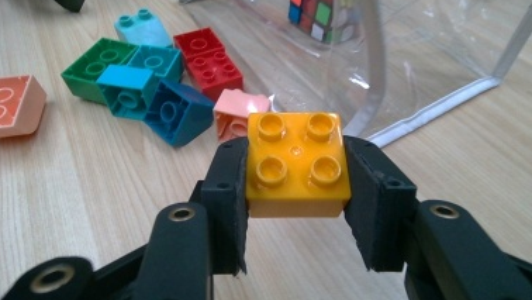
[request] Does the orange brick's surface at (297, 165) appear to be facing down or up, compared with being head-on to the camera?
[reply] up
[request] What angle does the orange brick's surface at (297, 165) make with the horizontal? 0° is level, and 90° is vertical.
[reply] 4 deg
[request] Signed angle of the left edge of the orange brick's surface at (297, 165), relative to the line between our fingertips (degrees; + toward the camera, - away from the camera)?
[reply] -1
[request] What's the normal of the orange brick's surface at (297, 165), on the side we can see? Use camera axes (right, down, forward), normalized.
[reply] x=-0.02, y=-0.56, z=-0.83
